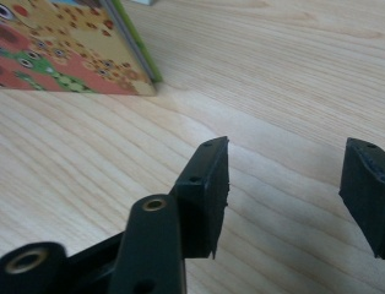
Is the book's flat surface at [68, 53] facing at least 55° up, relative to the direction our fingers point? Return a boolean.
false

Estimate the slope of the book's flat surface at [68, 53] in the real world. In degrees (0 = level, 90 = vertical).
88°

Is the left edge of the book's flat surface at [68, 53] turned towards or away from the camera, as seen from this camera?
away

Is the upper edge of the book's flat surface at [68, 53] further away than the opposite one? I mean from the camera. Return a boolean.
false

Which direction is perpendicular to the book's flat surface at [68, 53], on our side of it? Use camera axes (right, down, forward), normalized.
[-0.23, 0.84, -0.48]

